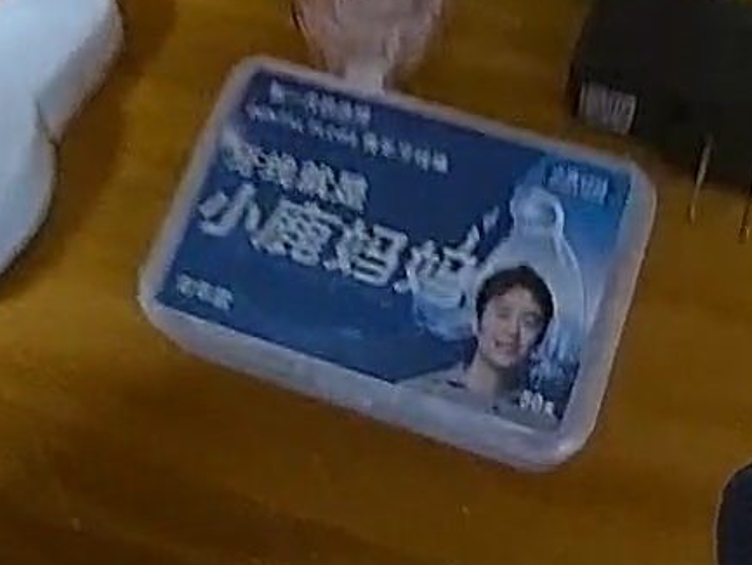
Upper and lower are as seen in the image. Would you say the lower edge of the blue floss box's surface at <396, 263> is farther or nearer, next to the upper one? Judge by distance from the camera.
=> nearer
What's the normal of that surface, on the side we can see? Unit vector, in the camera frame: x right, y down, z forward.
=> (-0.08, -0.26, -0.96)
